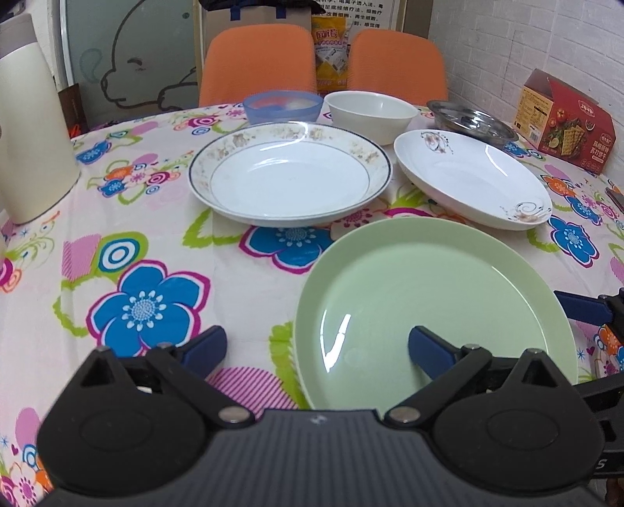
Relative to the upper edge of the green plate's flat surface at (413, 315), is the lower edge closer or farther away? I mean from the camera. Closer
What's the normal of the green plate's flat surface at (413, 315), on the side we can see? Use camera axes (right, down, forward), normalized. (0.05, -0.69, -0.72)
